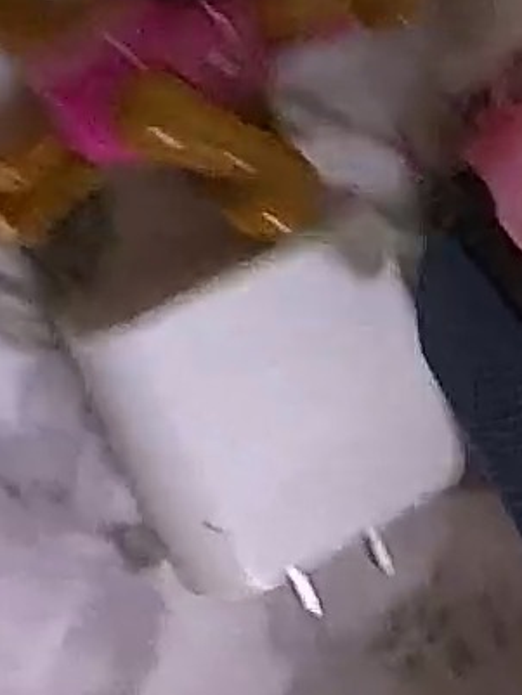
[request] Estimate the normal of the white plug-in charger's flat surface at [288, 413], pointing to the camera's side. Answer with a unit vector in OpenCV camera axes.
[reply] x=0.38, y=0.22, z=-0.90
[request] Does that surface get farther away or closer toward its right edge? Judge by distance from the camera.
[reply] Farther away.
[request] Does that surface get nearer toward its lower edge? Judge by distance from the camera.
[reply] No.
